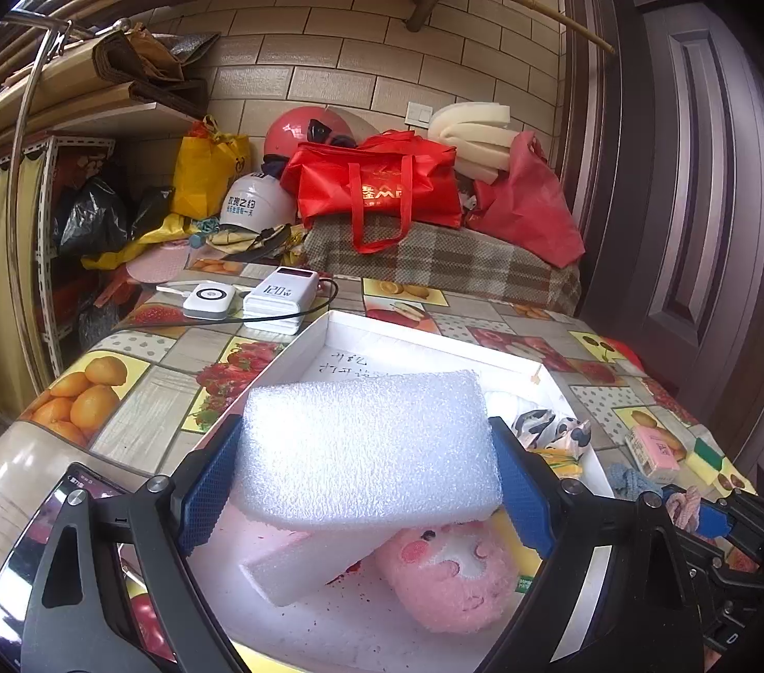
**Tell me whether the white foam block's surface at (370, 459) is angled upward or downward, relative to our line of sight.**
up

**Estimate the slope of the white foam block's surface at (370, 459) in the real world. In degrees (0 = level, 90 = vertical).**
26°

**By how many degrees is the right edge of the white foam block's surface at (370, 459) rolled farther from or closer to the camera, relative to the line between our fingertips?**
closer by 2°

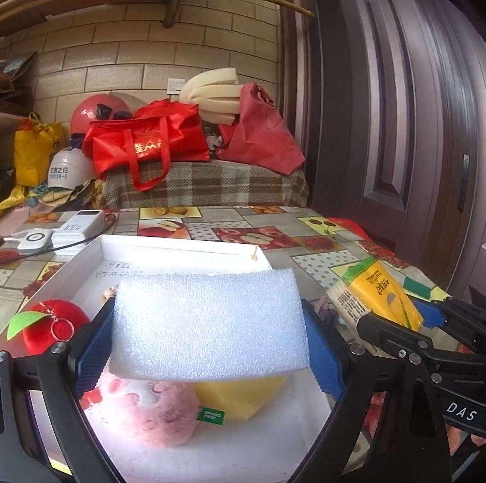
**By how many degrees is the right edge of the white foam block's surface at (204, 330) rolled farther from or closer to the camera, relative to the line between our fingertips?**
closer by 1°

